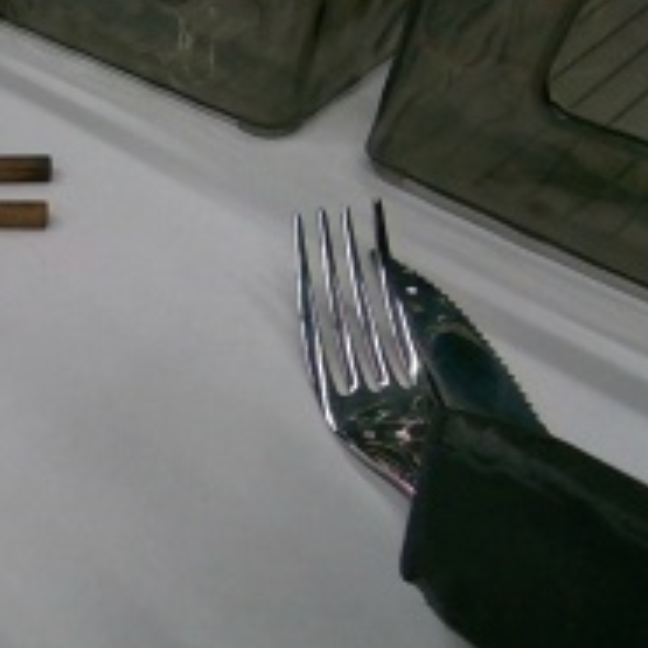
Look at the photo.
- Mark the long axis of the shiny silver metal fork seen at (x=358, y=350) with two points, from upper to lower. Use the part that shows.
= (x=308, y=212) and (x=409, y=496)
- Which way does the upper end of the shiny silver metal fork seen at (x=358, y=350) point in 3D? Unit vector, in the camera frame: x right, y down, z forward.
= (-0.23, -0.73, 0.64)
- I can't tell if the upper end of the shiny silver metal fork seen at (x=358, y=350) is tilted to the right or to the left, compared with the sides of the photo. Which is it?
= Left.
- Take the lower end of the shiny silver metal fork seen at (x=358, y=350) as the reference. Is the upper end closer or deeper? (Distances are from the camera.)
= Deeper.
